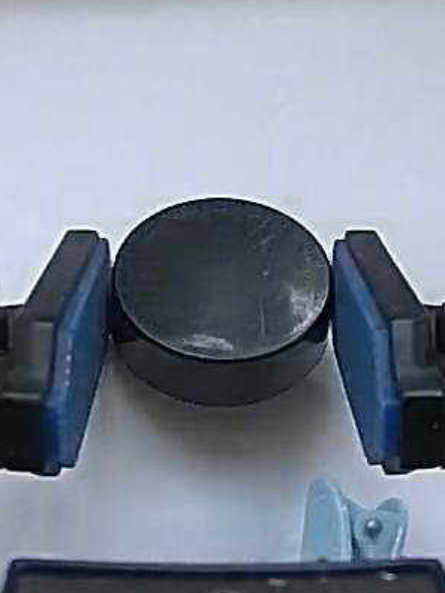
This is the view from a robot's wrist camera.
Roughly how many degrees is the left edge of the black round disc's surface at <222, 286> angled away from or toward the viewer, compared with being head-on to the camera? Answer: 6 deg toward the viewer
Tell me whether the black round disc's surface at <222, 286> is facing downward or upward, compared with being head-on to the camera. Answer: Upward
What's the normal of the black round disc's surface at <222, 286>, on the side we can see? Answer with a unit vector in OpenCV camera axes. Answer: x=0.08, y=-0.54, z=-0.84
